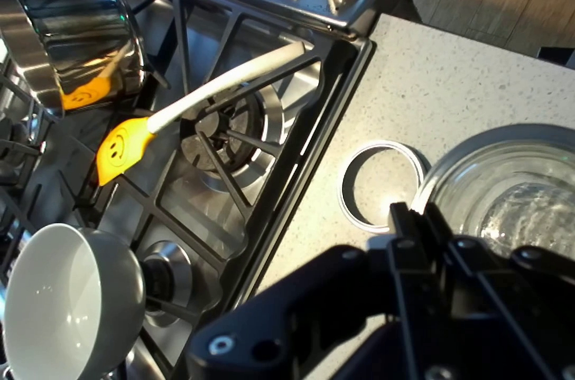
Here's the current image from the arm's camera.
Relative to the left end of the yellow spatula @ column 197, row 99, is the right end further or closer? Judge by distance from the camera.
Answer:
Closer.
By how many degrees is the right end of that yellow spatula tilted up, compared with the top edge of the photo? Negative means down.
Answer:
30
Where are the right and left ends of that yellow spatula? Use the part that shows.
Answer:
column 300, row 40 and column 82, row 166
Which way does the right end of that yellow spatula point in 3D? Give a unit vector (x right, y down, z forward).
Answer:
(0.82, -0.35, -0.46)
